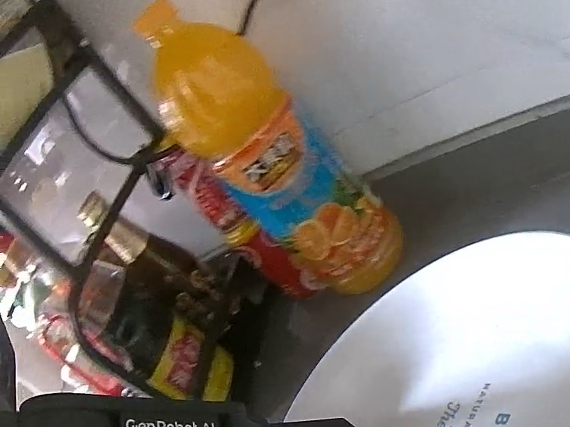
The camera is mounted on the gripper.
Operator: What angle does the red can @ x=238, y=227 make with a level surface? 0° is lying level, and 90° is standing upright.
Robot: 81 degrees.
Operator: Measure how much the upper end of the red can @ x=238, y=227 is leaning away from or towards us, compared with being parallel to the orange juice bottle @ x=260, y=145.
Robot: Away from us by 3 degrees.
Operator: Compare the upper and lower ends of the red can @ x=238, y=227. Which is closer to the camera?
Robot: The upper end.
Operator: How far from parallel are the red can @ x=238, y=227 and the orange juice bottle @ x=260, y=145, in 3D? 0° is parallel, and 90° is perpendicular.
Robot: 4 degrees.
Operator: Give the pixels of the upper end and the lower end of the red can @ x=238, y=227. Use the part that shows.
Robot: x=169, y=151 and x=313, y=300
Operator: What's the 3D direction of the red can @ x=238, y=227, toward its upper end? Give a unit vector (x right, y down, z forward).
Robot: (-0.68, -0.68, -0.27)
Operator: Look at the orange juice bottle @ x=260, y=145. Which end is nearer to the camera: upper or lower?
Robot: The upper end.
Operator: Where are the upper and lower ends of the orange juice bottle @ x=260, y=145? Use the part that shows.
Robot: x=146, y=10 and x=387, y=276
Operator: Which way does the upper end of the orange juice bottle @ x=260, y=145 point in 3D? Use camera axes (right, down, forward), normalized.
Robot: (-0.69, -0.65, -0.33)
